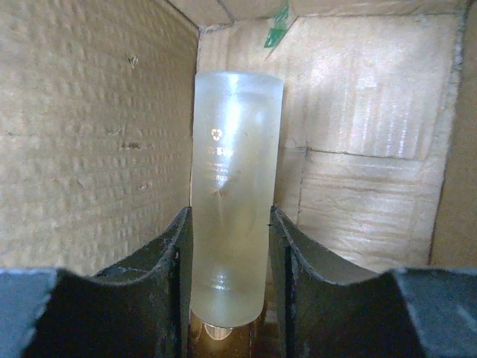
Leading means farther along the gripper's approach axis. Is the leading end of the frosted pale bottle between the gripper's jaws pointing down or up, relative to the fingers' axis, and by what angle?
42° up
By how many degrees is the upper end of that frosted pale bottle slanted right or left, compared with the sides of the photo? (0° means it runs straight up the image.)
4° right
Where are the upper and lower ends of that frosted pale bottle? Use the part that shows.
(241,72) and (224,327)
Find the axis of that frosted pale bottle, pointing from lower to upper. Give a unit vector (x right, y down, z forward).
(0.07, -1.00, -0.05)
